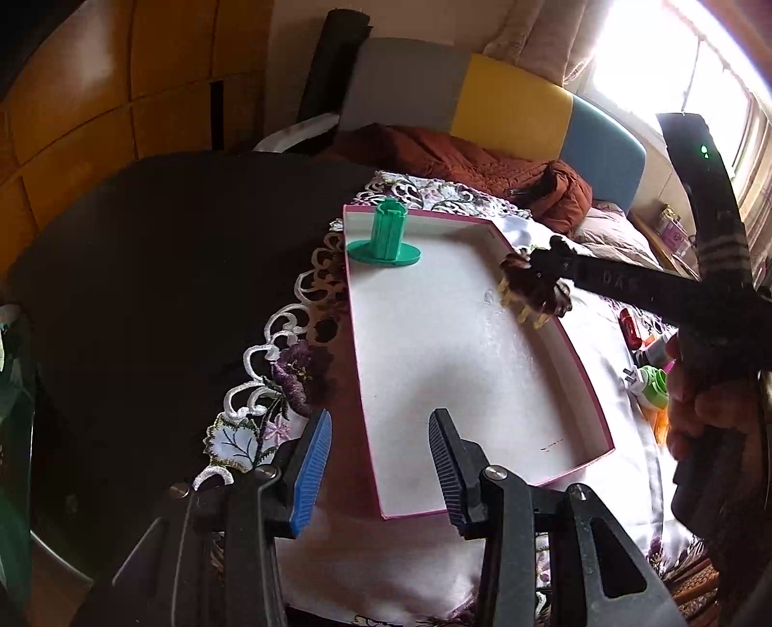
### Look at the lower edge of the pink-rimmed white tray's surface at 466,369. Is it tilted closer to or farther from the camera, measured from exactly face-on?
closer to the camera

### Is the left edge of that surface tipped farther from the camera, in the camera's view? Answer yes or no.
no

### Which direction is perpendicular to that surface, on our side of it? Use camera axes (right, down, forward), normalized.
[0.16, -0.66, -0.73]

